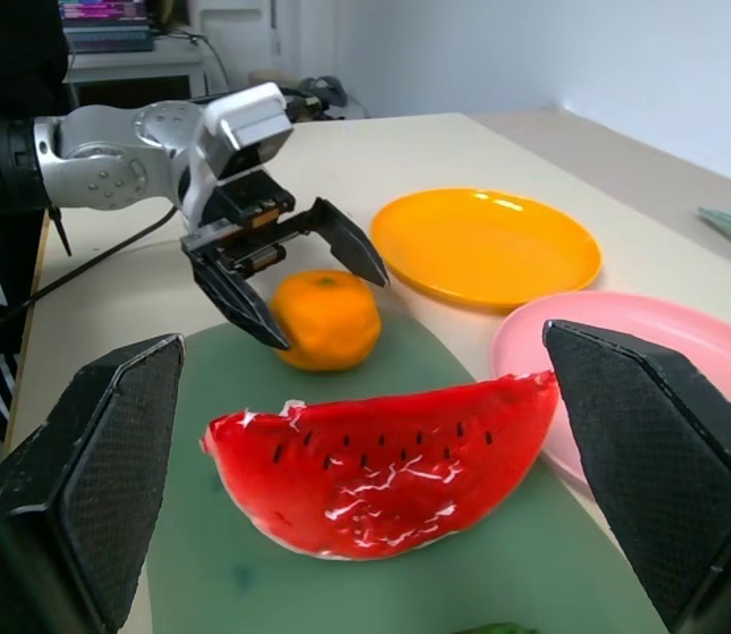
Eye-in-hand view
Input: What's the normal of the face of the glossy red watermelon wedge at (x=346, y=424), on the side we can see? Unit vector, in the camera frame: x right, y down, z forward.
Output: x=0.32, y=0.28, z=-0.90
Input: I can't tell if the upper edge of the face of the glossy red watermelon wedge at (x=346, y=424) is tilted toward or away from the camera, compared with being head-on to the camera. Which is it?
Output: Toward the camera.
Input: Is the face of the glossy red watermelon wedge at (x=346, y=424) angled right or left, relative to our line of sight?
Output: Right.
